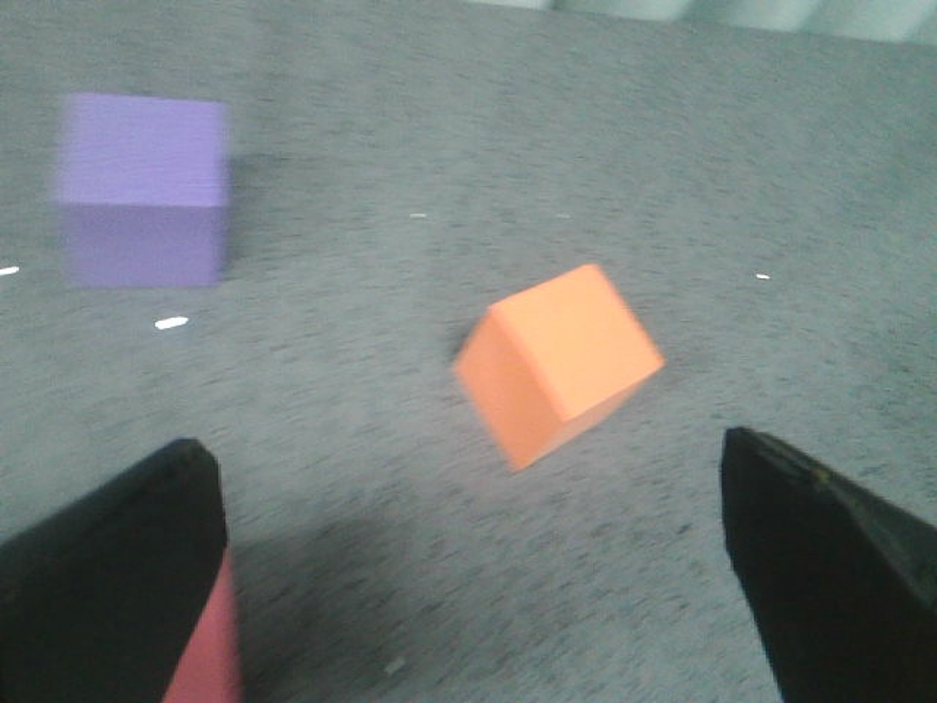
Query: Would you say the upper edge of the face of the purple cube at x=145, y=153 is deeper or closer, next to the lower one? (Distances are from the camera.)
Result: deeper
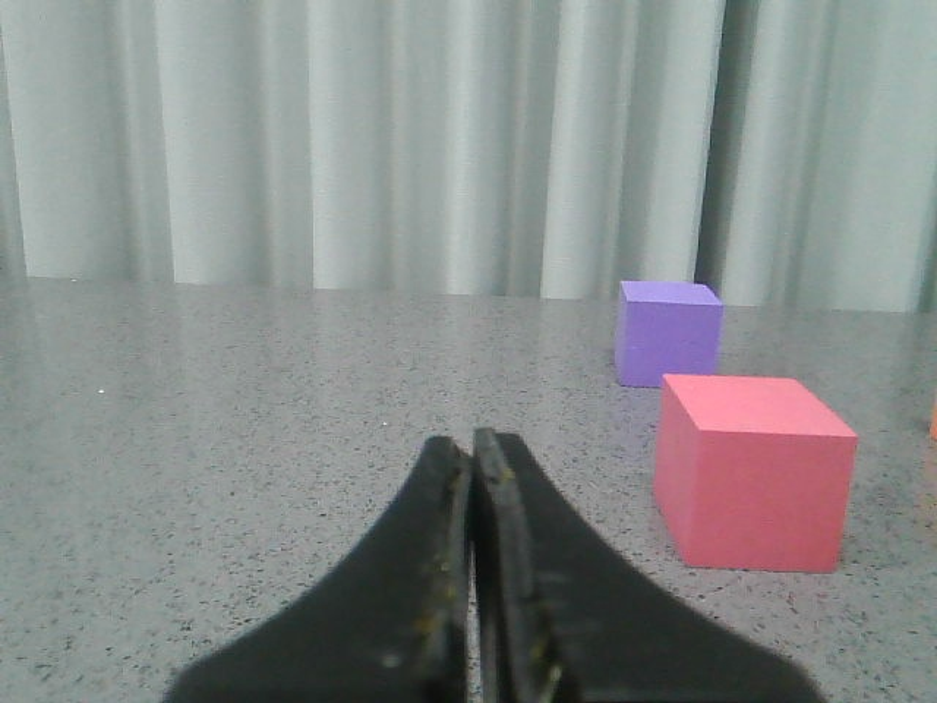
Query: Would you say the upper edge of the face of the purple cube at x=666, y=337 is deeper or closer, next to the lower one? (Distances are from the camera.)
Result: closer
